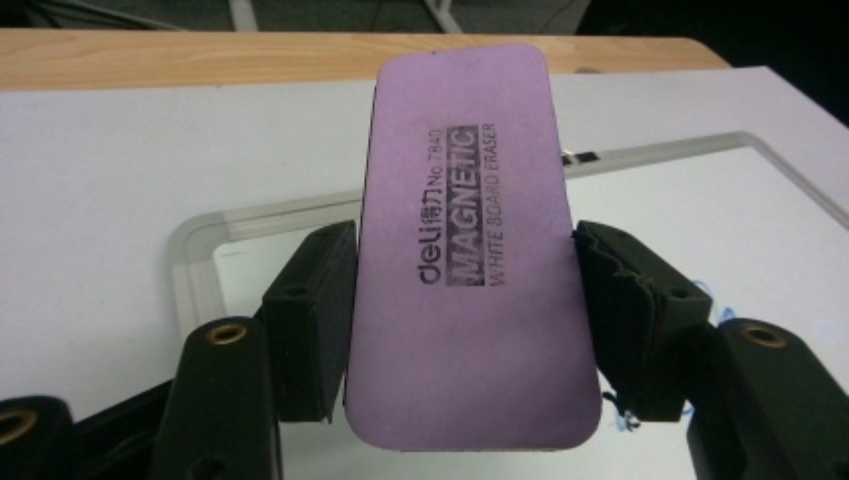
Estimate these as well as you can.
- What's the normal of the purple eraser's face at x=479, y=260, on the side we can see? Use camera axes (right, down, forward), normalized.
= [-0.12, -0.39, -0.91]
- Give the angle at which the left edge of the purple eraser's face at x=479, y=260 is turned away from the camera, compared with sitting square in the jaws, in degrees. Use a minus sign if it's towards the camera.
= 7
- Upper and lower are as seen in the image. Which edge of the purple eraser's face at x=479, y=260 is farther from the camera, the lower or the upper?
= The upper edge.
